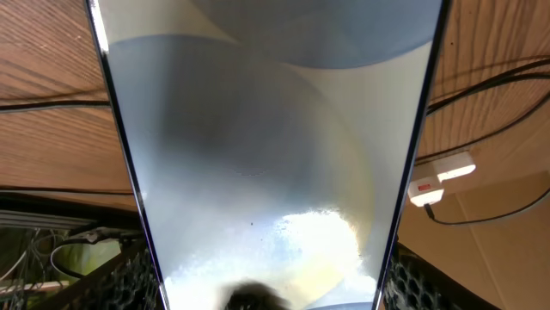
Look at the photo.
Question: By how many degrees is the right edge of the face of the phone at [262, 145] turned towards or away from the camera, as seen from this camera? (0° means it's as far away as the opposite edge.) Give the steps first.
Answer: Normal (right, down, forward): x=-0.03, y=0.42, z=-0.91
Result: Towards the camera by 4 degrees.

